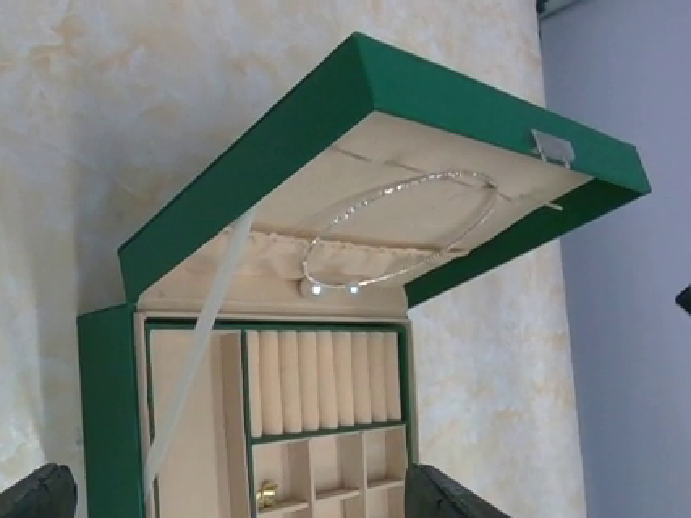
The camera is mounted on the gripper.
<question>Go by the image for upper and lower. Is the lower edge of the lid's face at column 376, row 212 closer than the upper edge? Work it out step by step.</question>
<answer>Normal (right, down, forward): (0.26, 0.91, -0.34)
Result: nope</answer>
